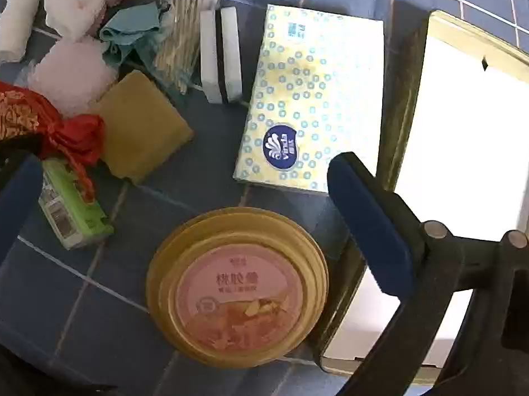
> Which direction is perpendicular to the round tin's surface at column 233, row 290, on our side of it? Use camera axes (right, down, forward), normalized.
[0.08, -0.03, -1.00]
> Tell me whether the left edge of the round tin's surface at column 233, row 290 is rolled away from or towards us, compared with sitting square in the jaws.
away
